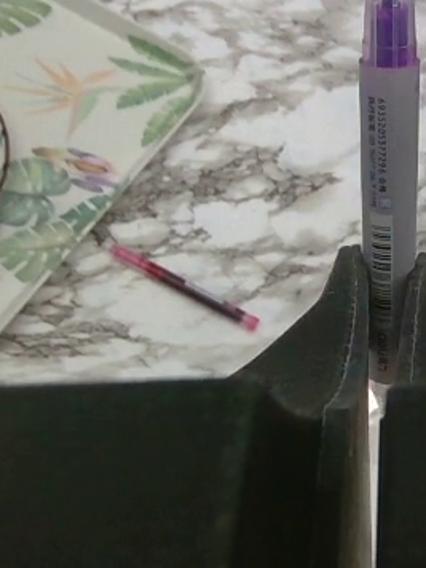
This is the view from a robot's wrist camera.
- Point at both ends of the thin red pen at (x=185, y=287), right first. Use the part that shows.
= (x=258, y=325) and (x=107, y=246)
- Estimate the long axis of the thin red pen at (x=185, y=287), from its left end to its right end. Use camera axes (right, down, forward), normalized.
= x=0.86, y=0.48, z=-0.16
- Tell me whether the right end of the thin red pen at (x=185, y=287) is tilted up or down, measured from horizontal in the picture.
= down
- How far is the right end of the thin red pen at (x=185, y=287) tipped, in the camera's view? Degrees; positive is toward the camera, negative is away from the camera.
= 11
